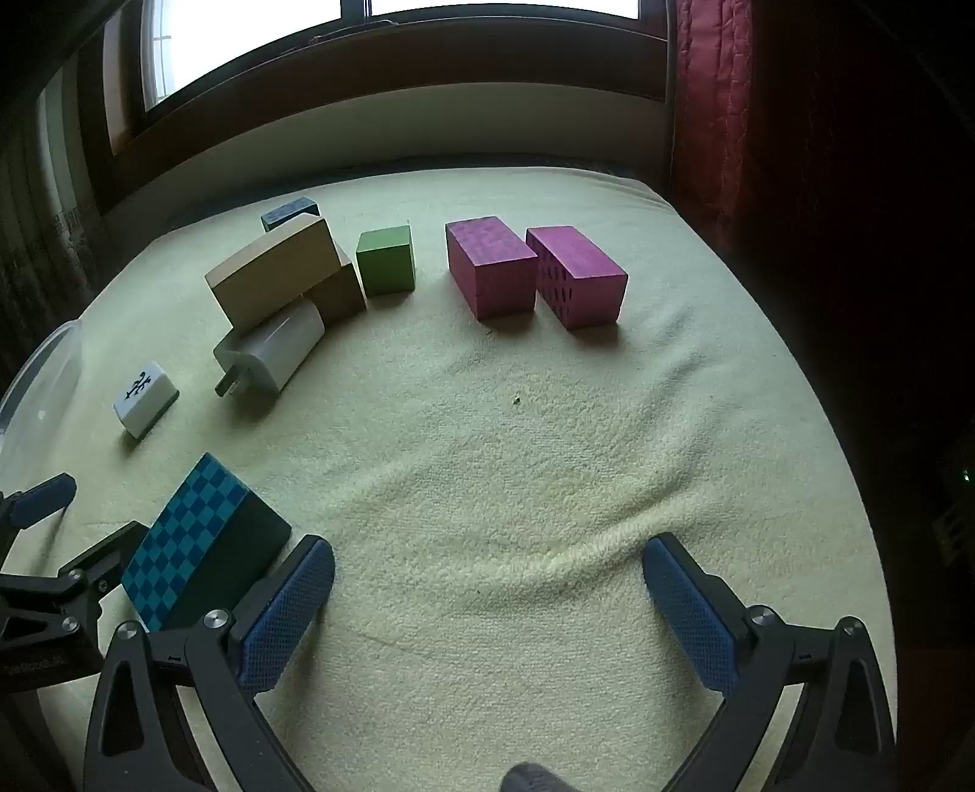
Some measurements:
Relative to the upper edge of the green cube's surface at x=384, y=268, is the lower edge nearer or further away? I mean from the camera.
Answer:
further away
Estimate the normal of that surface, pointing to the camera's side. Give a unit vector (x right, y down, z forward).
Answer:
x=0.16, y=0.65, z=-0.74
